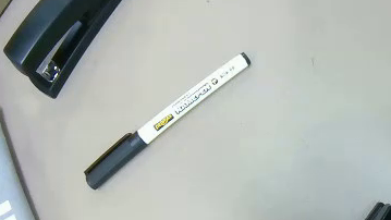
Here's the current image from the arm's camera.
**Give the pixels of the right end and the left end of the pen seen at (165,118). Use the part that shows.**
(248,58) and (87,182)

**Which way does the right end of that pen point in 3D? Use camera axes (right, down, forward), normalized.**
(0.81, -0.59, 0.01)

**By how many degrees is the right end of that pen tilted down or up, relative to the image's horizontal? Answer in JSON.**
{"direction": "up", "degrees": 38}

